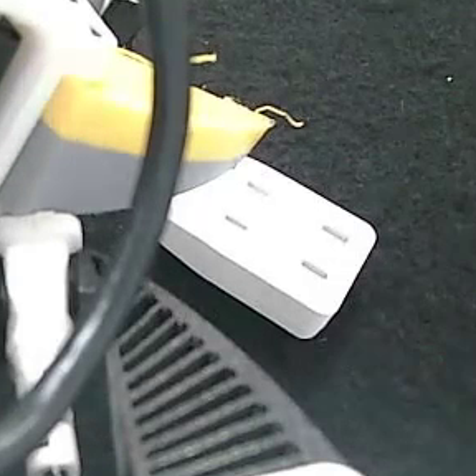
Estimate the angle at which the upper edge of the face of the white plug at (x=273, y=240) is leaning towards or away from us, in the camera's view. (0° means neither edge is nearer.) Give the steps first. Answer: Normal (right, down, forward): x=0.18, y=-0.47, z=-0.86
Result: 29 degrees away
